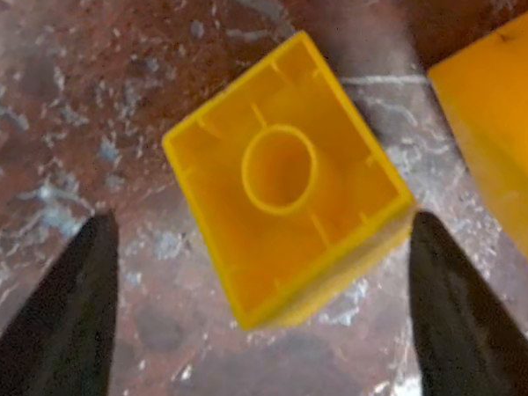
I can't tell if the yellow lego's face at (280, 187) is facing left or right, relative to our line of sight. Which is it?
left
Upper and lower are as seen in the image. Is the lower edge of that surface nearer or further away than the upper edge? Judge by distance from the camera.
nearer
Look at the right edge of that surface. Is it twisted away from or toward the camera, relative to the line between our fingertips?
toward the camera
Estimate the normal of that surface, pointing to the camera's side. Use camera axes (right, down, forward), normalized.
(-0.29, -0.13, -0.95)
